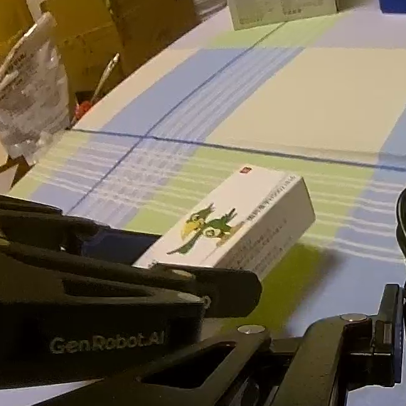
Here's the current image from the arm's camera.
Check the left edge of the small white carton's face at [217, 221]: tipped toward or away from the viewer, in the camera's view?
Away

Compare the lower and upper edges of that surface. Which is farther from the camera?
Upper

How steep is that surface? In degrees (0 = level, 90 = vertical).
2 degrees

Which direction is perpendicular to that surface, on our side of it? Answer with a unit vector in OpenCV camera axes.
x=-0.35, y=-0.77, z=-0.54

